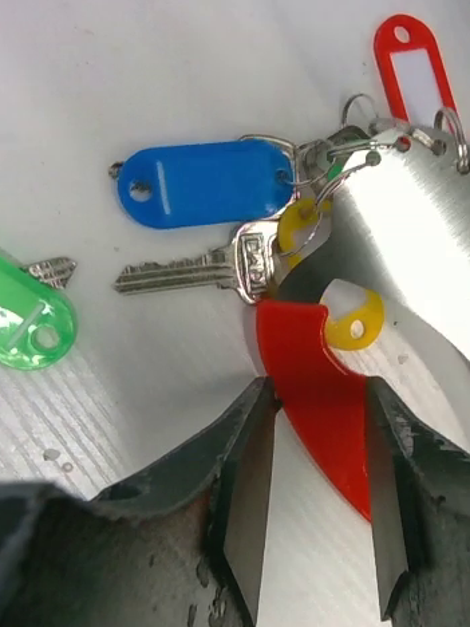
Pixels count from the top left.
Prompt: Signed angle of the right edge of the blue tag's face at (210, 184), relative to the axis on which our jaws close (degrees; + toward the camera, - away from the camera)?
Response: -18

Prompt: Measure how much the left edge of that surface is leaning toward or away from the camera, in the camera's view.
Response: toward by 6°

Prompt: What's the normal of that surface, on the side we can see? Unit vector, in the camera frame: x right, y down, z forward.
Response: x=0.14, y=0.02, z=-0.99

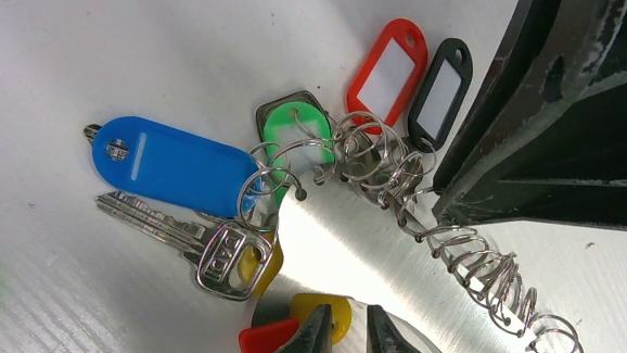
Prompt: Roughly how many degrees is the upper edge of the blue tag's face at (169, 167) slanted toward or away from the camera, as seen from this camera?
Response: away by 6°

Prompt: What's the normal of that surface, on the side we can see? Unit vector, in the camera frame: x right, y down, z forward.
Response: x=0.36, y=-0.09, z=-0.93

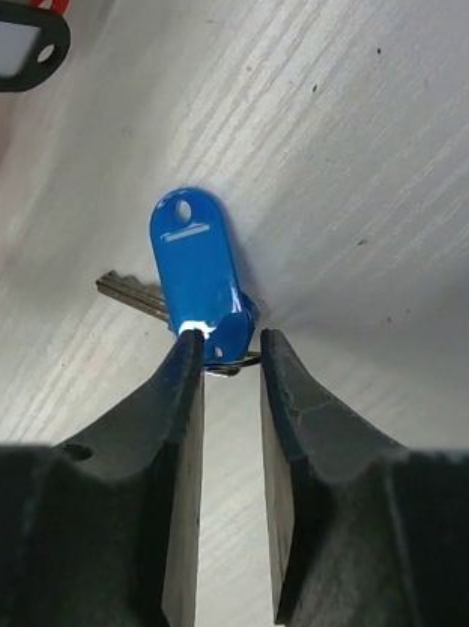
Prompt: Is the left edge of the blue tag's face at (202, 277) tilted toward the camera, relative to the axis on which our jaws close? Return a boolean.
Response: false

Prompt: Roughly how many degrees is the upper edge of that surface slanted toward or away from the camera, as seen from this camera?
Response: toward by 12°

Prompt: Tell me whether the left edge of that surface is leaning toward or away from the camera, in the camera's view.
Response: away

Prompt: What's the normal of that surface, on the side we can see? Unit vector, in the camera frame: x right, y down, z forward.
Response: x=-0.35, y=0.25, z=-0.90

